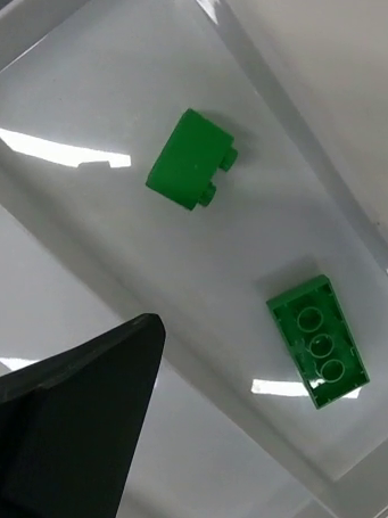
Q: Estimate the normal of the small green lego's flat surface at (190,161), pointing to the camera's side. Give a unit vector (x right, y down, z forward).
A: x=0.06, y=0.25, z=-0.97
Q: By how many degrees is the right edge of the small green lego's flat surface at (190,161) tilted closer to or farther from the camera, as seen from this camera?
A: 3 degrees farther.
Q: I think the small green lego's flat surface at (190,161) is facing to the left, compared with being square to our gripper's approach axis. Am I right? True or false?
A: False.
